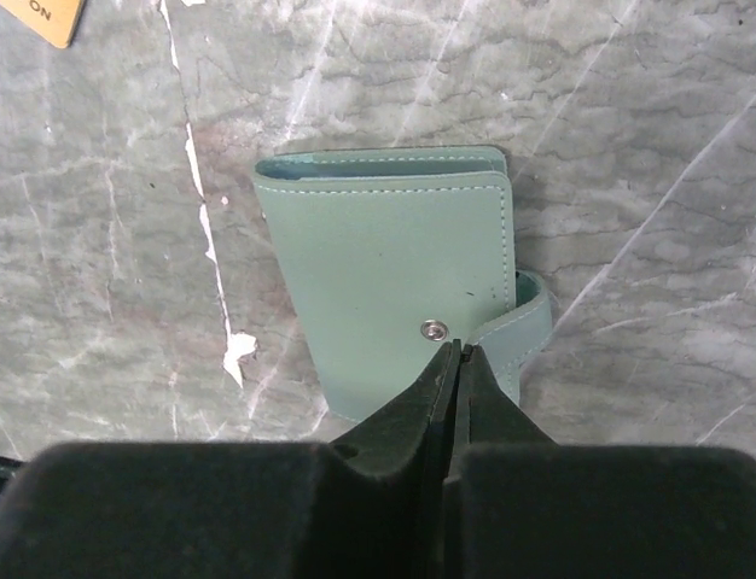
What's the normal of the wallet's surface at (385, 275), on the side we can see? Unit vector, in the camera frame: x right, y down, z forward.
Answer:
(-0.29, 0.61, -0.74)
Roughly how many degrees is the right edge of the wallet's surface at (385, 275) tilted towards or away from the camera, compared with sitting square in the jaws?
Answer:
towards the camera by 8 deg
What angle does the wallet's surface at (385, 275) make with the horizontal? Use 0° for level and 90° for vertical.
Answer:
3 deg
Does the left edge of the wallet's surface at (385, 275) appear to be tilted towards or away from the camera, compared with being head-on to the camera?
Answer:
away from the camera
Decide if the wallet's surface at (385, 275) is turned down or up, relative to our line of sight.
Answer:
down
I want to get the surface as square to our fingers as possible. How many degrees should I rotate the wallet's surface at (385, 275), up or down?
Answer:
turn it down by 12 deg
